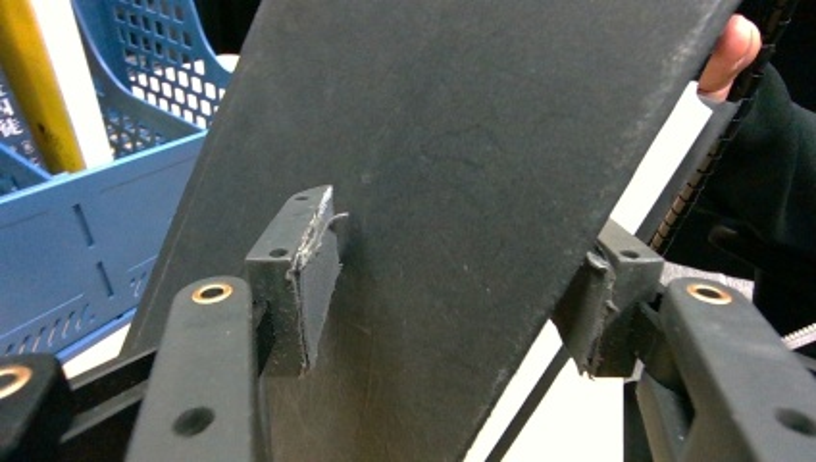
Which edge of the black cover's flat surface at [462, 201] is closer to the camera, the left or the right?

Right

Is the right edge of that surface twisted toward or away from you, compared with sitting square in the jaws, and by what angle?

38 degrees toward

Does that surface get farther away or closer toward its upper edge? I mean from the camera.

Farther away

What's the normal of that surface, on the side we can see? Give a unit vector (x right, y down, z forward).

(-0.61, -0.11, -0.78)

